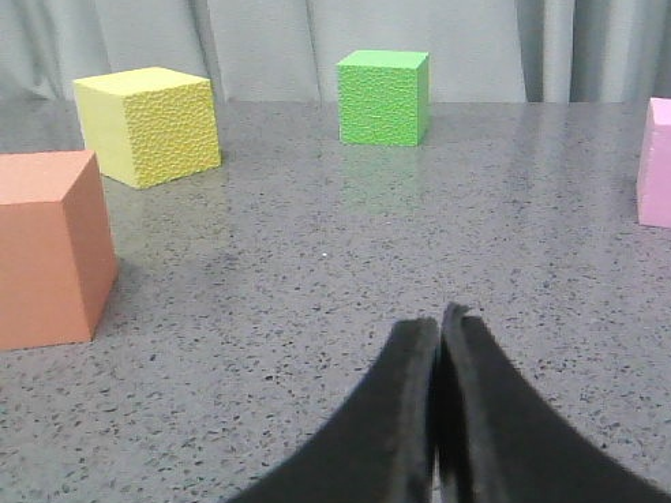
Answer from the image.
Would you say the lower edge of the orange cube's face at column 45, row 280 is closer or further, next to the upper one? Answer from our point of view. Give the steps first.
Normal (right, down, forward): x=0.14, y=0.45, z=-0.88
Result: Further.
